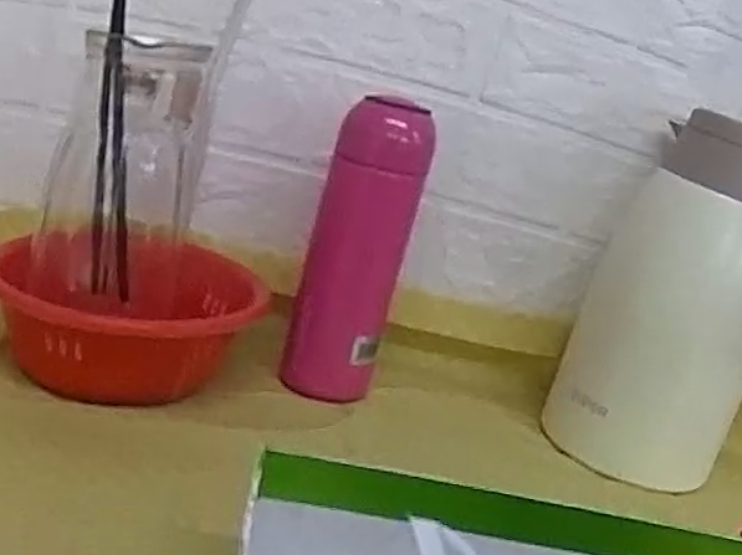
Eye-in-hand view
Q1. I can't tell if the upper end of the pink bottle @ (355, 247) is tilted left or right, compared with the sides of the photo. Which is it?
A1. Right

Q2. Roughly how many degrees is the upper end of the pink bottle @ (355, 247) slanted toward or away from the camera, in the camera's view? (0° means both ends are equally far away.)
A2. Toward by 12°

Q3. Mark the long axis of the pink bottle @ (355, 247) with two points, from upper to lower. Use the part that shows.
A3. (401, 99) and (315, 398)

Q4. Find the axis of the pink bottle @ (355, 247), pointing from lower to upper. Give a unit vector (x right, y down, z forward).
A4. x=0.26, y=-0.94, z=-0.23

